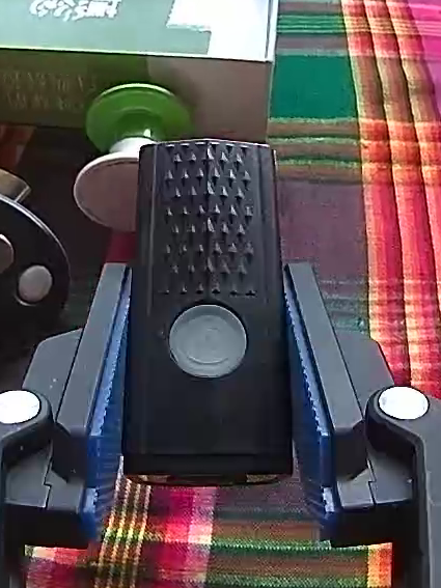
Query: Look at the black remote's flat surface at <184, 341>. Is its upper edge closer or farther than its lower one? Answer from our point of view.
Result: farther
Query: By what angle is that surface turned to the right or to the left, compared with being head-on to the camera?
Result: 3° left
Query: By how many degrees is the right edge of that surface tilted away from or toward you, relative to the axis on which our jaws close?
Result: 2° toward
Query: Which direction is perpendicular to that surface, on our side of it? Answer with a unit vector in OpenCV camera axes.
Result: x=-0.01, y=-0.39, z=-0.92
